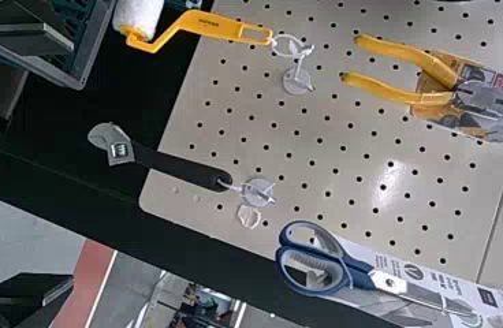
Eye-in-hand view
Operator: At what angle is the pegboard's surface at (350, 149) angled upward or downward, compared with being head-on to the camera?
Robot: 8° up
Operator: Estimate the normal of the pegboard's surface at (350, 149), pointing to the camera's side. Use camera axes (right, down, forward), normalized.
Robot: (0.03, -0.08, -1.00)
